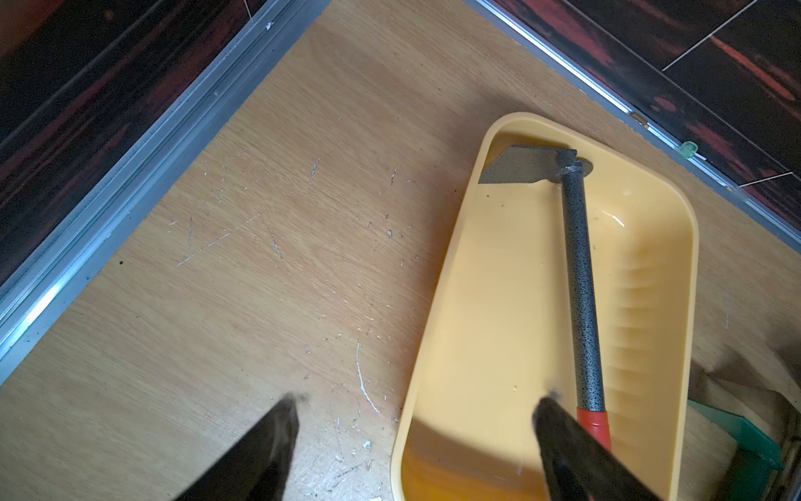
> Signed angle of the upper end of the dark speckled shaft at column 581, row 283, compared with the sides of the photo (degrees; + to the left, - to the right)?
5
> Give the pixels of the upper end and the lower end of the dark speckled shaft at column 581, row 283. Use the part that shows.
column 571, row 166 and column 591, row 410
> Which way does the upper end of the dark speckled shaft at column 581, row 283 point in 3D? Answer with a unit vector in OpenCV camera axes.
(0.05, -0.97, 0.22)
